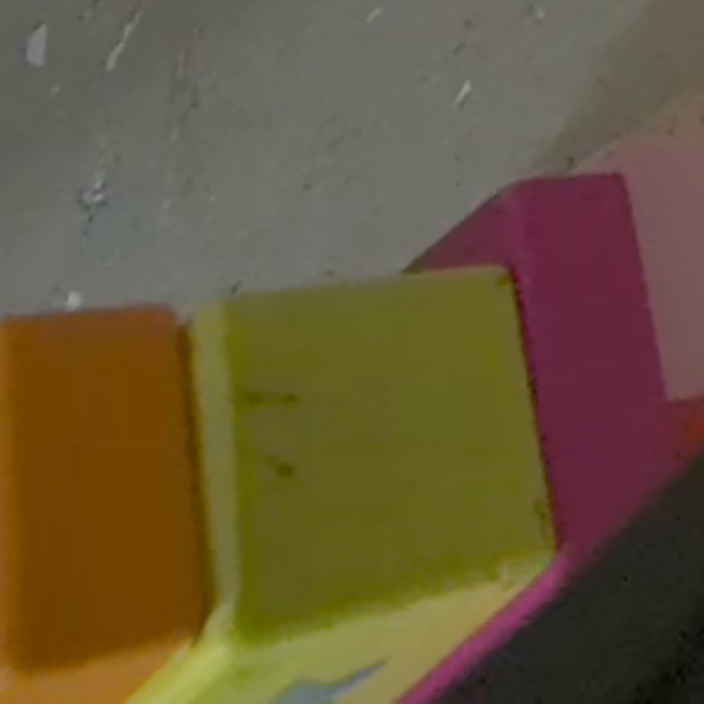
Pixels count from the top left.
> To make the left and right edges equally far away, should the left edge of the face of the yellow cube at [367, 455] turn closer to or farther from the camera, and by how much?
Turn it farther from the camera by 33 degrees.
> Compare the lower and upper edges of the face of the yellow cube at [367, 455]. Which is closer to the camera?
The lower edge.
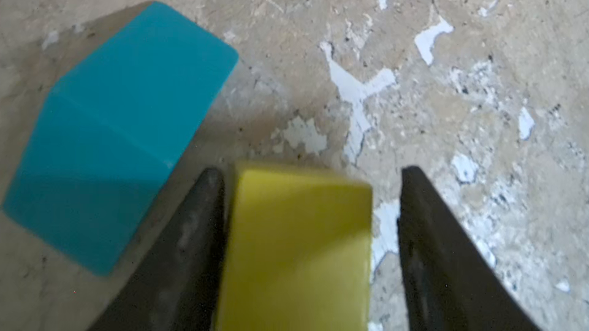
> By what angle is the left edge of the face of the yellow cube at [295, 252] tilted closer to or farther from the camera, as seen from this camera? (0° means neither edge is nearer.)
Closer to the camera by 5 degrees.
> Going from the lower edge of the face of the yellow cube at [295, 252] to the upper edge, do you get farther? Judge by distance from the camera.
No.
